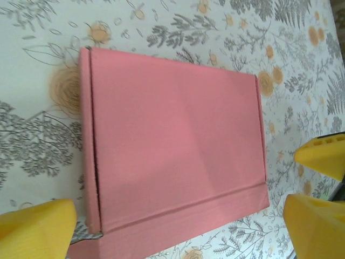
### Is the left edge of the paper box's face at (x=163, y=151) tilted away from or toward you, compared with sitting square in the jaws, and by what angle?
toward me by 35 degrees

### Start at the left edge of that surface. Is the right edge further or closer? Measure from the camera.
further

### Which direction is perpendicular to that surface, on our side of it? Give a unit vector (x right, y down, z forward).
x=0.55, y=-0.10, z=-0.83

